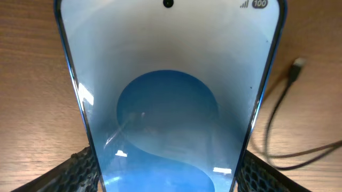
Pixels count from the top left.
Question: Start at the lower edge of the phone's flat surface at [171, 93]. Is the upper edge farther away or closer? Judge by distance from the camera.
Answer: Closer

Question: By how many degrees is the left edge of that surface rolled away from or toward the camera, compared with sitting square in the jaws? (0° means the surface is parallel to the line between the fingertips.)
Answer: 2° away from the camera

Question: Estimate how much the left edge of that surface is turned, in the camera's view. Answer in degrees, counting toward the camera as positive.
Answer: -3

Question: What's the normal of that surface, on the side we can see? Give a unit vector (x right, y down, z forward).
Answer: x=-0.04, y=0.43, z=-0.90

